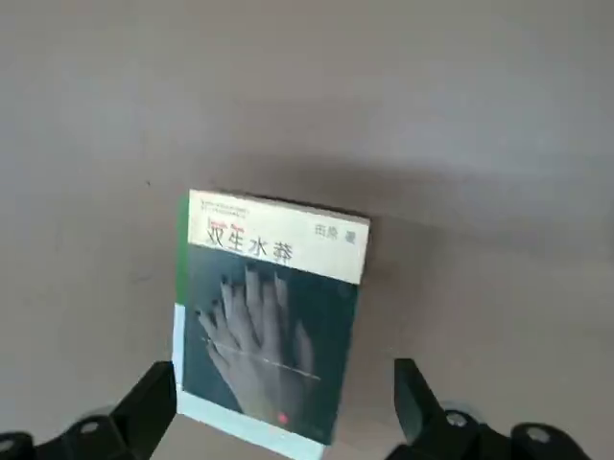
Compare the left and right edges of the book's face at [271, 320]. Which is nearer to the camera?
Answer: right
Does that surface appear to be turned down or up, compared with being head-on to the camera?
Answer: down
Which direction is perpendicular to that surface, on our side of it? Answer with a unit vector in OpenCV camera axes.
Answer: (-0.35, 0.18, -0.92)
